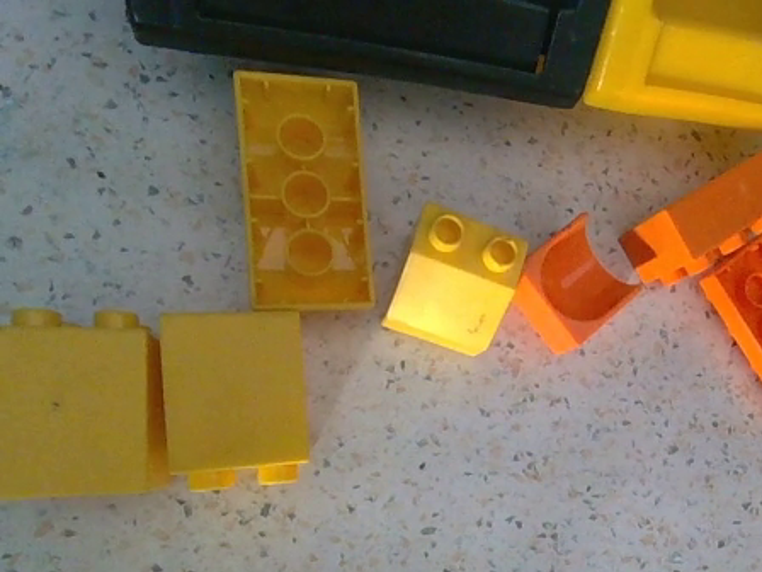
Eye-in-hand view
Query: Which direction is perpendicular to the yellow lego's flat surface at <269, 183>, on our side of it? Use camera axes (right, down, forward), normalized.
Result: x=0.11, y=-0.23, z=-0.97
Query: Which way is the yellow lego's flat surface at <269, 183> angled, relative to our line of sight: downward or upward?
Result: Up.
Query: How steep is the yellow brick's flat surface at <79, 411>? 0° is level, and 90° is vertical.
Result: 2°.
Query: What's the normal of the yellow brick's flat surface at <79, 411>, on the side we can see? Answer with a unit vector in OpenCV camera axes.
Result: x=0.09, y=-0.24, z=-0.97
